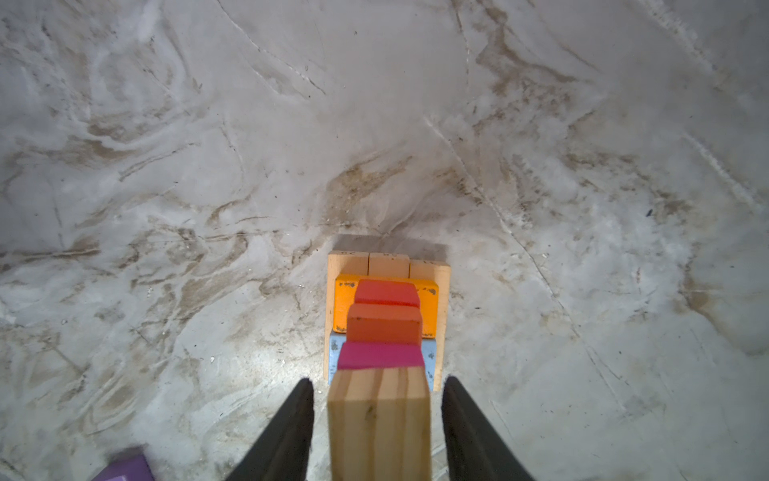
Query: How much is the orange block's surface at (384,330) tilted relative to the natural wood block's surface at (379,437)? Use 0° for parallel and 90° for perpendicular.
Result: 13°
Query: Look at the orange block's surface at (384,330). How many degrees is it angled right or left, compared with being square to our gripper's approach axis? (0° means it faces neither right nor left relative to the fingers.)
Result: Left by 2°
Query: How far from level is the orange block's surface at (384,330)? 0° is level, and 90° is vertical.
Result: 16°
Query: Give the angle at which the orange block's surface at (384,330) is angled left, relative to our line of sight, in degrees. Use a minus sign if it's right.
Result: 0
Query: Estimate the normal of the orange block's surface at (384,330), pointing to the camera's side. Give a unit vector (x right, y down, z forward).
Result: x=0.01, y=-0.16, z=-0.99
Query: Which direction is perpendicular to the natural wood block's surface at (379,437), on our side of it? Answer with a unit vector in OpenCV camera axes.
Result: x=-0.02, y=0.07, z=-1.00
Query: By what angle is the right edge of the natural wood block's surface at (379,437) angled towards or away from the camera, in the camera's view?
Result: Towards the camera by 3°
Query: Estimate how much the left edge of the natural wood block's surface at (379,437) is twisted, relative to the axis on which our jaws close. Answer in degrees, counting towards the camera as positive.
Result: -3
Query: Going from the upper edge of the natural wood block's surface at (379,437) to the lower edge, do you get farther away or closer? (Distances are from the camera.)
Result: Farther away
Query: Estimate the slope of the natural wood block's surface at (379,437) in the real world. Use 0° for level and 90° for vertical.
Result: 3°
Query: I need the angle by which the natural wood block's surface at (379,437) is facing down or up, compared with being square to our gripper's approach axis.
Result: Up by 23°
